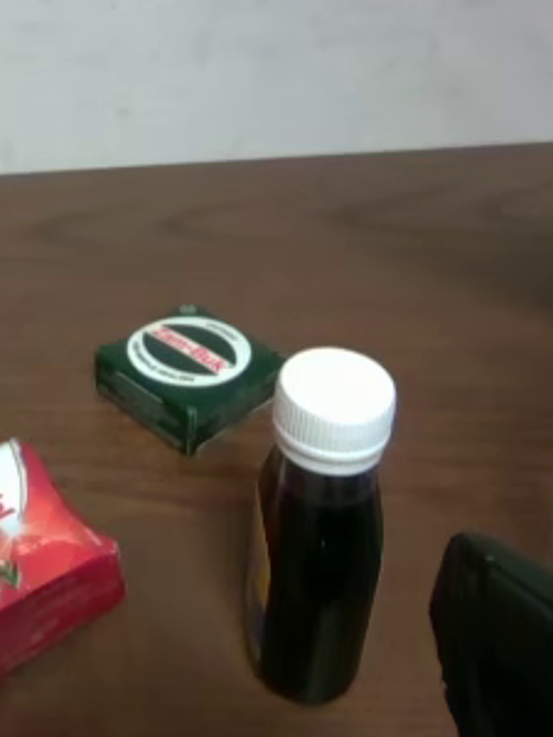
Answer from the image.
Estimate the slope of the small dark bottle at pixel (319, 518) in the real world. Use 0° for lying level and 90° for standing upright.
83°
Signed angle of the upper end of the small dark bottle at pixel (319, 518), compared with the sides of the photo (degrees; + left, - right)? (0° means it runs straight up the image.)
-7
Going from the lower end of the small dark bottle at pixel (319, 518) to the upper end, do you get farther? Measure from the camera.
No
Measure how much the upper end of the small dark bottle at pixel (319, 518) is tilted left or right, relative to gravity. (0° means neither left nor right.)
Left by 1°
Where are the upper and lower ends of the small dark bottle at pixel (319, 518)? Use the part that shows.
(338, 349) and (297, 700)
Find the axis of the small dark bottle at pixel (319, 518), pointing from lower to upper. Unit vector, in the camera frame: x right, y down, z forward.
(0.07, -0.86, -0.50)
